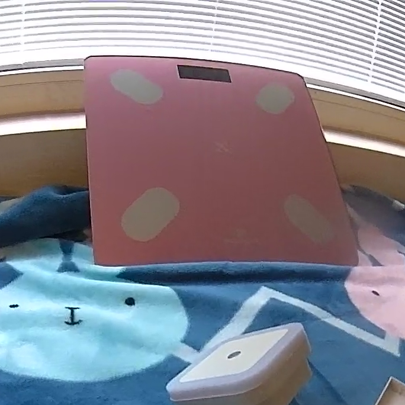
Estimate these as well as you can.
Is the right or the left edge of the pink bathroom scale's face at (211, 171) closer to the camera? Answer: Left
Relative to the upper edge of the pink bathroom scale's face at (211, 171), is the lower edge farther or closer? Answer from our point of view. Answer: Closer
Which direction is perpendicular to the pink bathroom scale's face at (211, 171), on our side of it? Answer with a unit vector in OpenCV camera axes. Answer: x=0.27, y=-0.47, z=-0.84
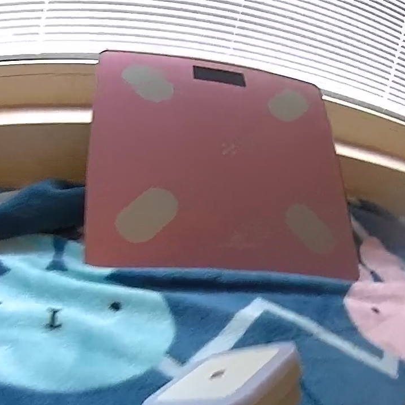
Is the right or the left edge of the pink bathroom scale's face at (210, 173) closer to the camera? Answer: Left
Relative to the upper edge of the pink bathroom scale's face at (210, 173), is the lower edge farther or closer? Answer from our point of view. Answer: Closer
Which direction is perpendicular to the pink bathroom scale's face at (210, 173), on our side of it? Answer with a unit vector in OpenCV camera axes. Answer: x=0.29, y=-0.46, z=-0.84
